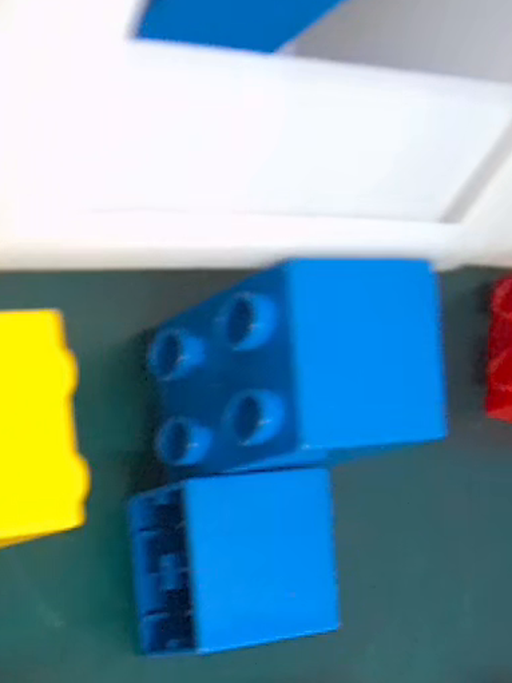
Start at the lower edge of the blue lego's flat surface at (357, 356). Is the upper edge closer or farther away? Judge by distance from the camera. farther away
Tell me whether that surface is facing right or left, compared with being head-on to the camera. right
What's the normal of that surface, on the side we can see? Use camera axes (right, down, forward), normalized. x=0.74, y=-0.23, z=-0.64
